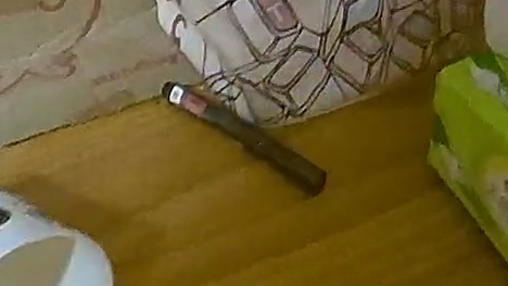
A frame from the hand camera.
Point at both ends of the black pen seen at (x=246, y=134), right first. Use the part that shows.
(x=324, y=187) and (x=166, y=85)
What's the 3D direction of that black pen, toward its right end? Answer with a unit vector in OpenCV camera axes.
[0.77, 0.44, -0.45]
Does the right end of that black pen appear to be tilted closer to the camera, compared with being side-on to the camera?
yes
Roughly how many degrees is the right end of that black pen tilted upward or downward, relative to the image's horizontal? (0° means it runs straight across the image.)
downward by 33°
